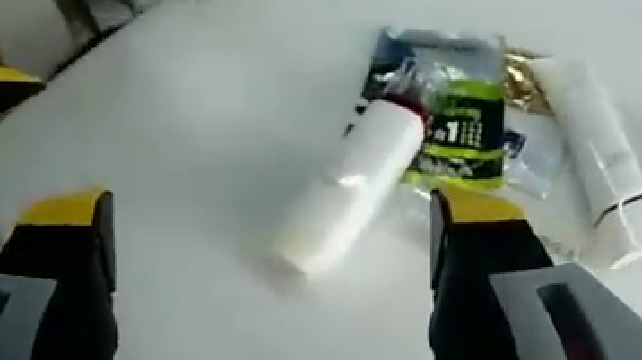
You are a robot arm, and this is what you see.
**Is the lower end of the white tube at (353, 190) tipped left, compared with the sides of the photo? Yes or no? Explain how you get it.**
Ends: lower (290, 267); upper (410, 109)
Result: Yes.

